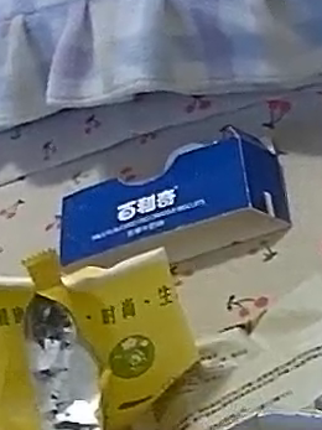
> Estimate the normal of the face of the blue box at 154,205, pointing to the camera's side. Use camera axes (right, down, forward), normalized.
[-0.38, -0.64, -0.67]
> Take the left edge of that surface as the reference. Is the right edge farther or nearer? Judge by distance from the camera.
nearer
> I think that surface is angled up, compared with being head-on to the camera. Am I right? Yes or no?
yes
